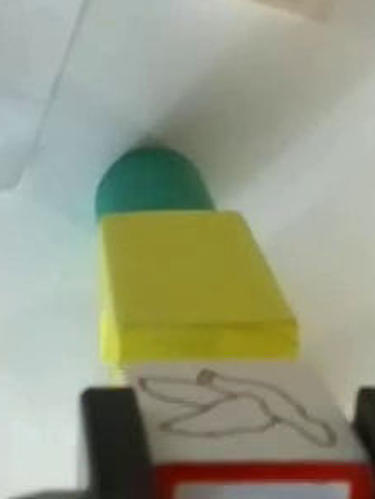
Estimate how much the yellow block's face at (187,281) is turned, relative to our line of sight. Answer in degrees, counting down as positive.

-67

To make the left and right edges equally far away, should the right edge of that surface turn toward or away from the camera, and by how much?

turn it toward the camera by 1°

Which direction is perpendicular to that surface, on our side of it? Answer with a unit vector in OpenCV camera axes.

(0.00, -0.93, -0.37)

